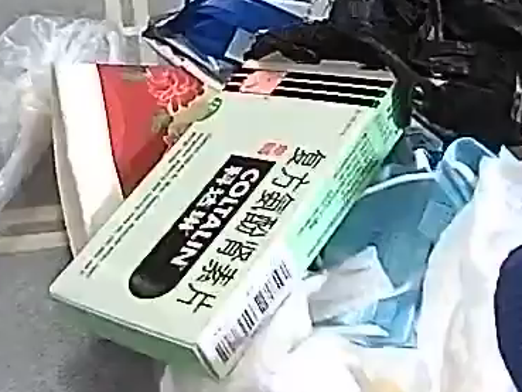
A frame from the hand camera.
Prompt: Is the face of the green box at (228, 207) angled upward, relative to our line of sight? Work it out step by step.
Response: Normal (right, down, forward): x=-0.34, y=-0.71, z=-0.62
Result: Yes

